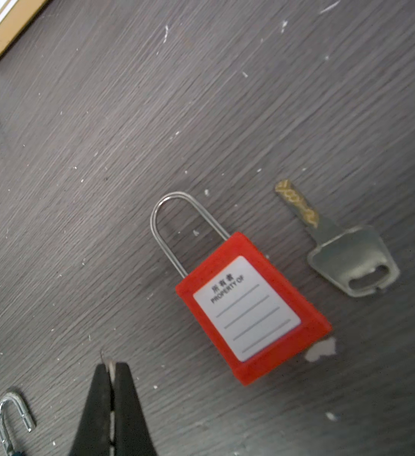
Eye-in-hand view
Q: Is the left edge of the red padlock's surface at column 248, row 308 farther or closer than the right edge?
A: farther
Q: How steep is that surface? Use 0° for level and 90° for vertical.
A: 2 degrees
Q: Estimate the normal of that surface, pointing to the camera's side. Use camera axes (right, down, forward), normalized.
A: (-0.30, -0.17, -0.94)
